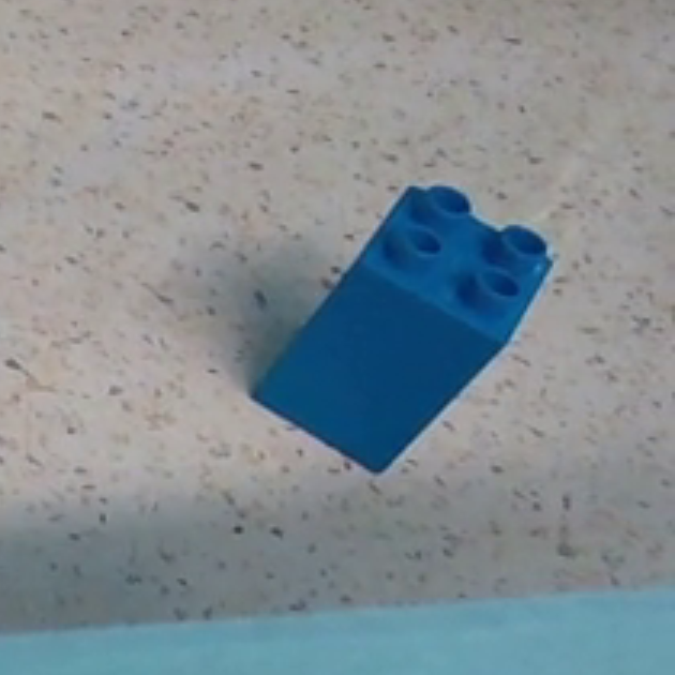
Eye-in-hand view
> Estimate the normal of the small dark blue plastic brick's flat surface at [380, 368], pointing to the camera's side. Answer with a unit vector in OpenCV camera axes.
(-0.28, 0.49, -0.83)
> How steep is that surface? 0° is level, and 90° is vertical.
89 deg
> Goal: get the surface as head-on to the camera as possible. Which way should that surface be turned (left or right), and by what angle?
Turn it 18 deg right
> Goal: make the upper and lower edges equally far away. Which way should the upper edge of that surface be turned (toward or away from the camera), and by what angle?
Turn it 31 deg away from the camera
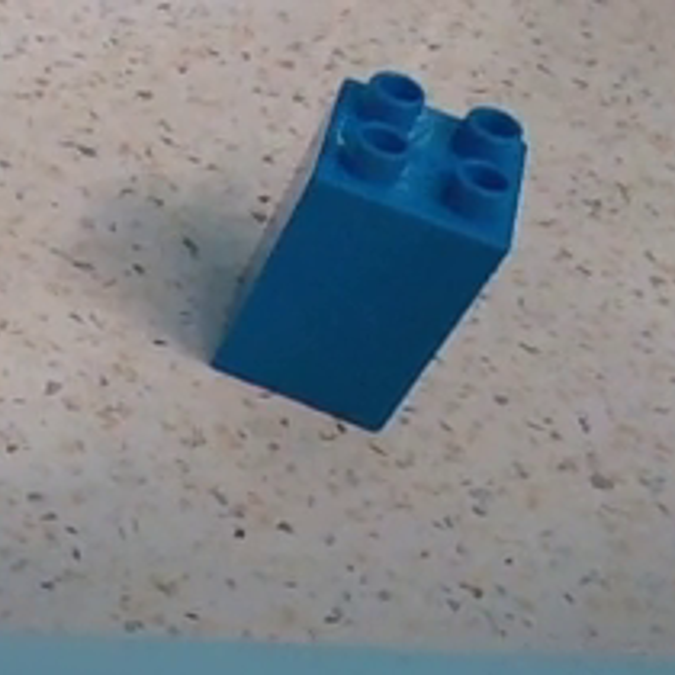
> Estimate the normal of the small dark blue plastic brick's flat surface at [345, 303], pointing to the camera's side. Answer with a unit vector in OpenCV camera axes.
(-0.12, 0.57, -0.82)
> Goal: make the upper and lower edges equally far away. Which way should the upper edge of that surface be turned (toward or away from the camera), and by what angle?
Turn it 33 deg away from the camera
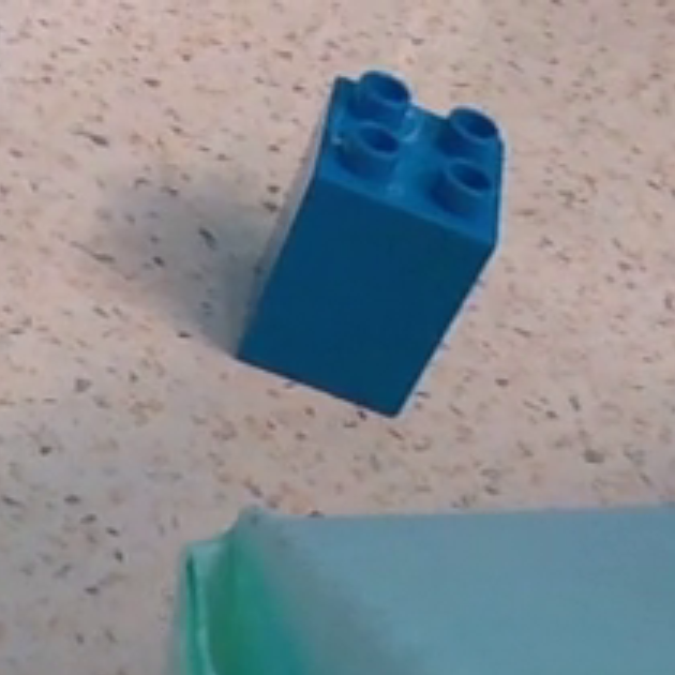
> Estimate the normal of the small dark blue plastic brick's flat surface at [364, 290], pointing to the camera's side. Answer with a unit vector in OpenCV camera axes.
(-0.10, 0.59, -0.80)
